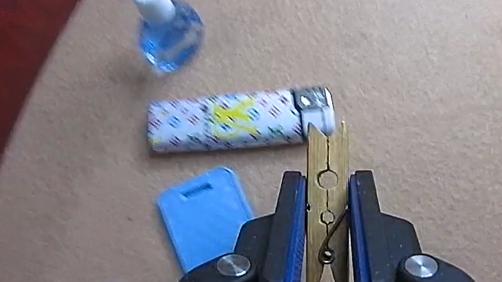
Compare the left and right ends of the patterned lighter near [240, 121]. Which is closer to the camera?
right
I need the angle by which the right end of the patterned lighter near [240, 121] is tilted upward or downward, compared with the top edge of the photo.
6° up
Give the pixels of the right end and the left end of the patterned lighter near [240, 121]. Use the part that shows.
[334, 112] and [147, 130]
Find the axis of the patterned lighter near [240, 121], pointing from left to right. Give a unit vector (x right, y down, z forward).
(0.98, -0.10, -0.14)
